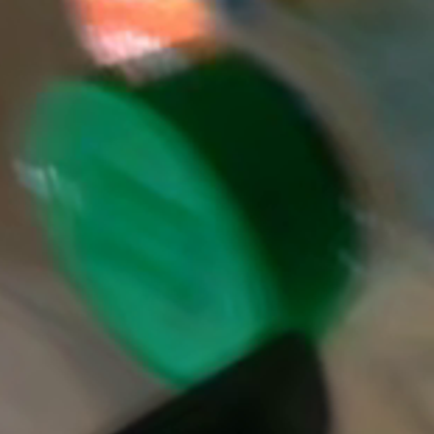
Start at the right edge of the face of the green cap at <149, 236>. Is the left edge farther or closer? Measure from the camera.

Farther

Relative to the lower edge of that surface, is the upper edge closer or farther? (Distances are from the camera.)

Closer

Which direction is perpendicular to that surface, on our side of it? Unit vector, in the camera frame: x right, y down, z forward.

x=-0.79, y=0.38, z=-0.48

